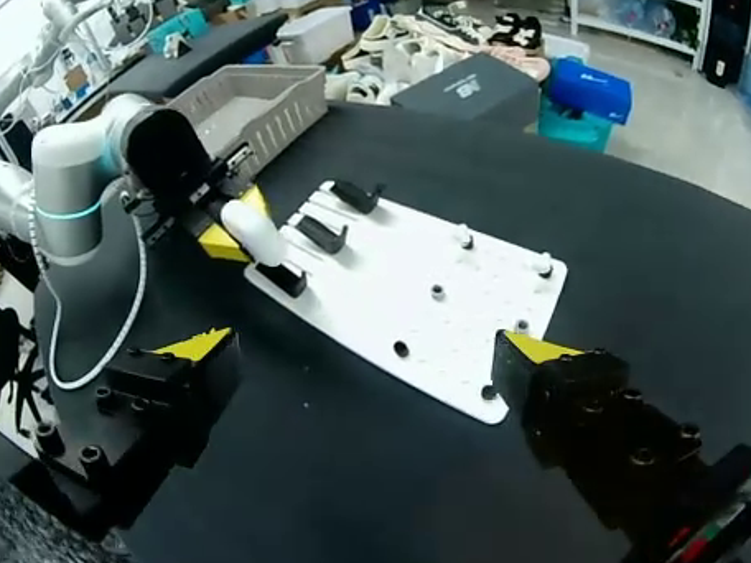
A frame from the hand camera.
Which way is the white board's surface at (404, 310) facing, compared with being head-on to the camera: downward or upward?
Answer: Up.
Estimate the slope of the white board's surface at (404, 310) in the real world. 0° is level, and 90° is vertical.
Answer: 0°.
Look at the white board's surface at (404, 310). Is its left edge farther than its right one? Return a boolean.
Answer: True
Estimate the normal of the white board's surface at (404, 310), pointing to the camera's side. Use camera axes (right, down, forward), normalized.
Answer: [-0.22, -0.51, -0.84]
